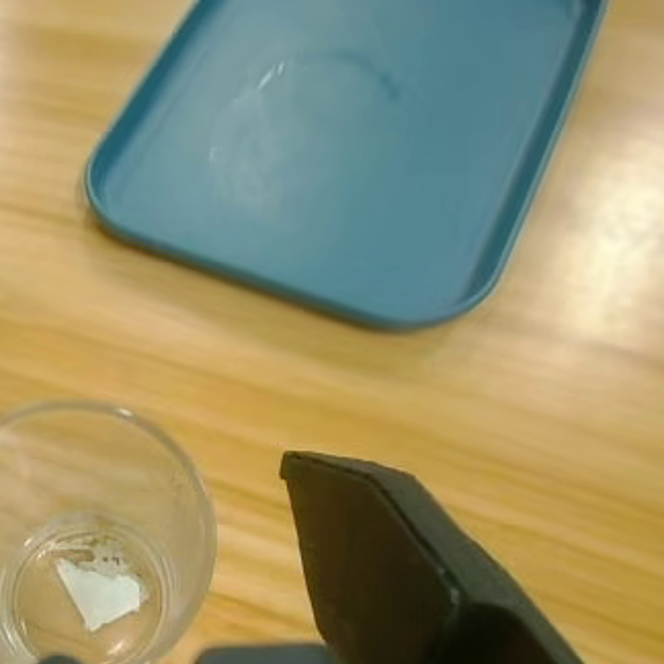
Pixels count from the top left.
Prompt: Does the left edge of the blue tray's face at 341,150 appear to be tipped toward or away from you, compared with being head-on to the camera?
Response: toward

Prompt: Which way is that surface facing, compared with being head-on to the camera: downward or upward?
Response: up

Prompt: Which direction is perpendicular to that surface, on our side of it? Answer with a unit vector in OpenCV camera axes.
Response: [0.22, -0.57, -0.79]

